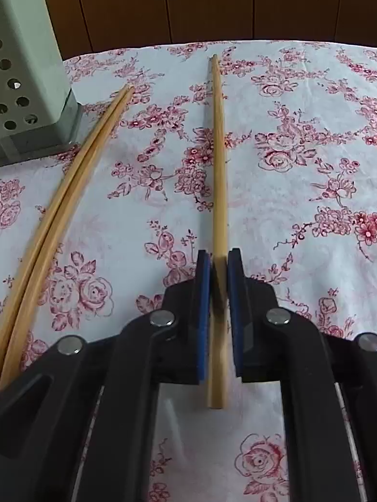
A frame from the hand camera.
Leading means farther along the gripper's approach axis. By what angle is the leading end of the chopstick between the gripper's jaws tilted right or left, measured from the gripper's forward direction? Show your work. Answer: Ends: upper <218, 54>; lower <220, 408>
Axis, lower to upper (right, down, forward): x=0.05, y=-0.89, z=0.46
Fingers: x=0.09, y=-0.45, z=0.89
Result: 0 degrees
